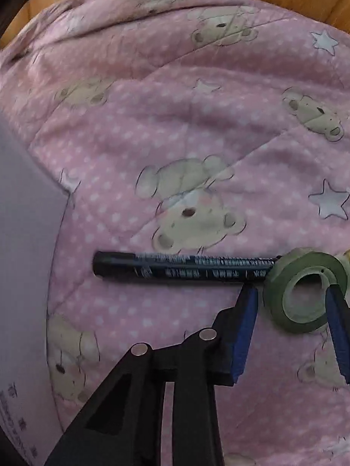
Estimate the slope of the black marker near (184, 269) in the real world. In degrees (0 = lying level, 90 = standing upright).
2°

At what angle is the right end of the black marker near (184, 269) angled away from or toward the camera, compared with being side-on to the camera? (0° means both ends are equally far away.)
2° toward

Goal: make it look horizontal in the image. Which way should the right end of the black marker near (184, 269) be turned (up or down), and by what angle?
Turn it 2° up

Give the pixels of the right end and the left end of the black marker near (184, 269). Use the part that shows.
(278, 269) and (92, 264)

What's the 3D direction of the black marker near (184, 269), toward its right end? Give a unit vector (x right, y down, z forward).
[1.00, 0.04, -0.07]

